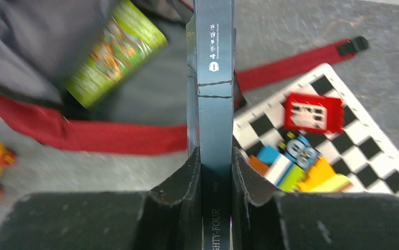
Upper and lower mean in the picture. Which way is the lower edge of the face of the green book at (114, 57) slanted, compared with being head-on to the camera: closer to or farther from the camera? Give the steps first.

Normal (right, down, forward): x=0.01, y=-0.10, z=-1.00
Result: closer to the camera

